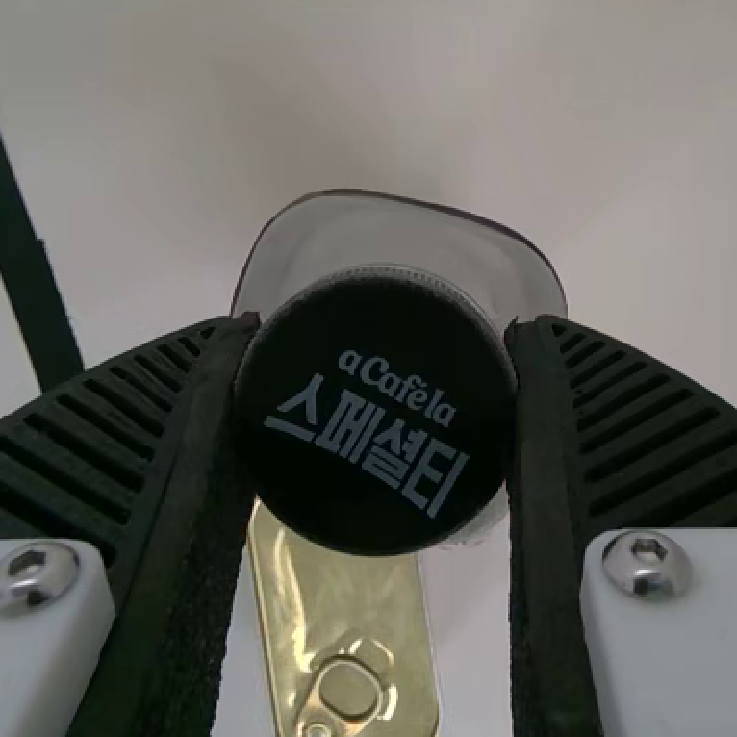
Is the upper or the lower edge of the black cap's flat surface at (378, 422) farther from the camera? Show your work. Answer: Normal (right, down, forward): [-0.11, 0.17, -0.98]
Result: Lower.
